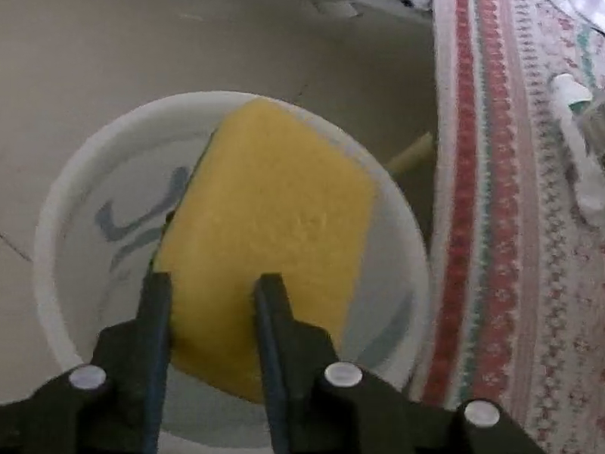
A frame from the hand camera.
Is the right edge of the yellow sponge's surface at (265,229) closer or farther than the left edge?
Farther.

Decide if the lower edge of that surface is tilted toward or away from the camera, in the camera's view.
Toward the camera.

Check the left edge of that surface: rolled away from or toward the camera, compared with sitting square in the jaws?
Toward the camera.

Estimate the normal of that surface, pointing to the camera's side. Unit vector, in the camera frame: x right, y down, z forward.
[0.57, -0.25, -0.78]

